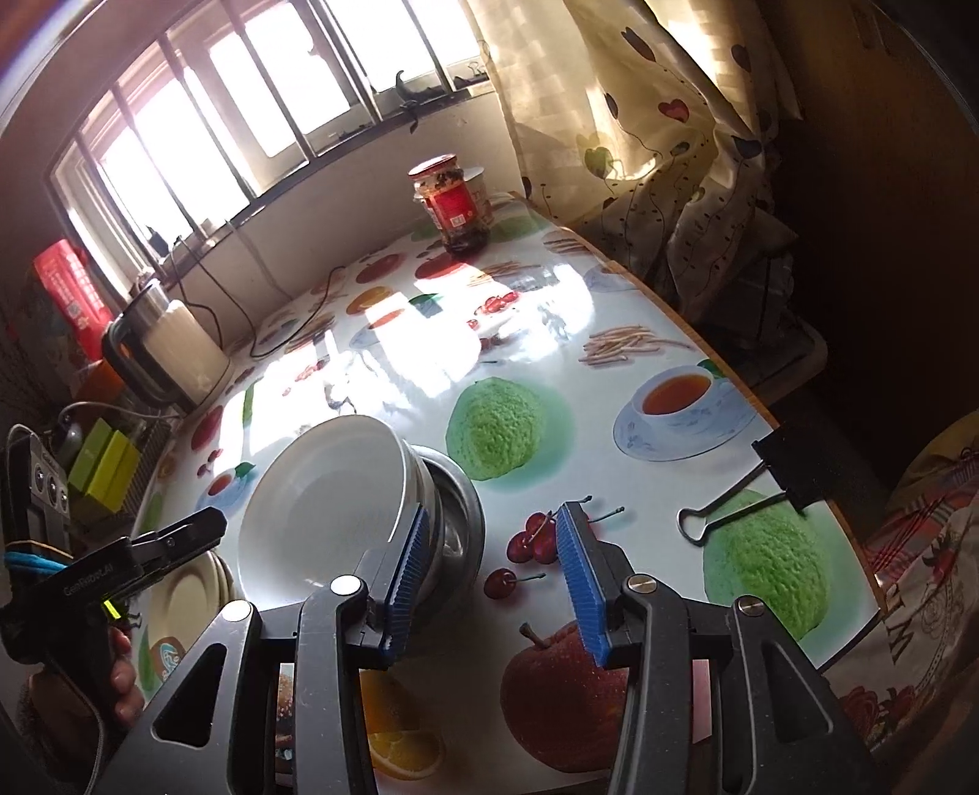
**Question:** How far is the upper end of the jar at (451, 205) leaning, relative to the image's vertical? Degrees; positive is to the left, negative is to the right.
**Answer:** 23

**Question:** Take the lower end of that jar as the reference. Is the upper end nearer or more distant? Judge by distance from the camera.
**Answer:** nearer

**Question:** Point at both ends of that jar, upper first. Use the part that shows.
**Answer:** (431, 159) and (470, 252)

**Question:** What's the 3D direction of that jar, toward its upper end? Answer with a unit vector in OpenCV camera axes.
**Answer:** (-0.32, -0.66, -0.68)

